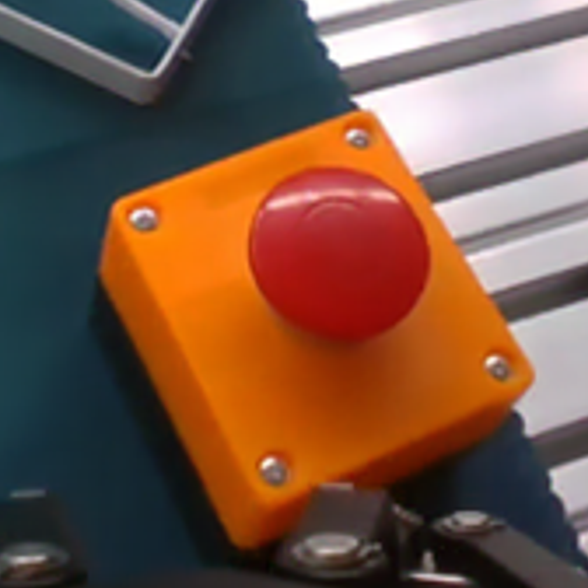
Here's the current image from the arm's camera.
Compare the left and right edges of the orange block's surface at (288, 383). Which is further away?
The right edge
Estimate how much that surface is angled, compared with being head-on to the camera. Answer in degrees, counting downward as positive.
-22
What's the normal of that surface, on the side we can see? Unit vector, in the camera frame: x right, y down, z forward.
(0.18, -0.41, -0.89)
